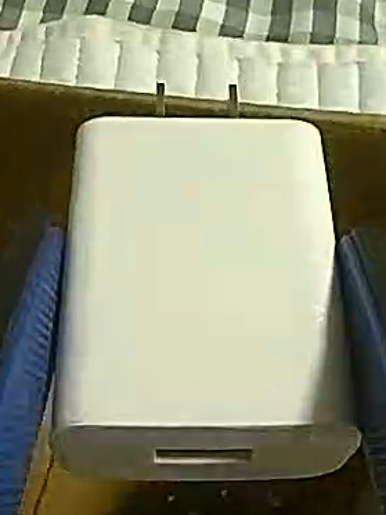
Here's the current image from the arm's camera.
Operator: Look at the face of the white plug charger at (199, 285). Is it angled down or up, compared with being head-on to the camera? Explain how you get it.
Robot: Normal (right, down, forward): (0.02, -0.46, -0.89)
Result: up
